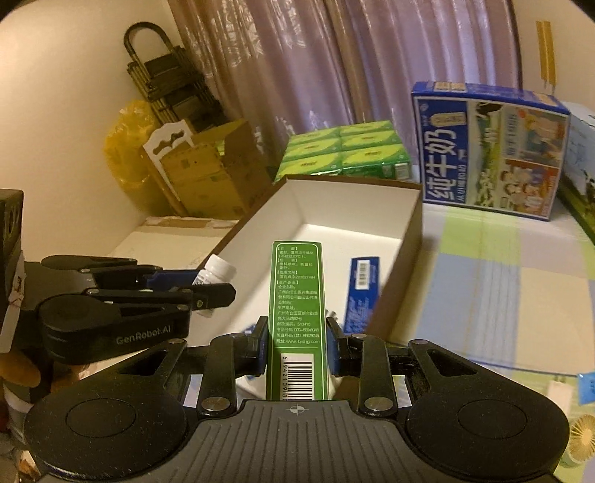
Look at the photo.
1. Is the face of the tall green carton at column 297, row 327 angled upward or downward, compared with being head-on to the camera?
Upward.
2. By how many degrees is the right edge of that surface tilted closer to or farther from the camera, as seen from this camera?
1° farther from the camera.
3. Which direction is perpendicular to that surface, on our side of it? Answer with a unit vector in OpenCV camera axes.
x=0.02, y=-0.61, z=-0.79
